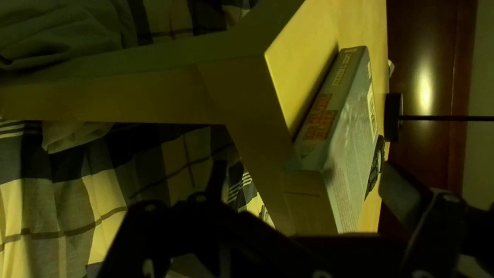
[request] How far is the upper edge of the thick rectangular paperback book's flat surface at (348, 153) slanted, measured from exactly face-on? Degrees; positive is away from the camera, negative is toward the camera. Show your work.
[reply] Normal (right, down, forward): x=0.84, y=-0.01, z=-0.54
Result: -3
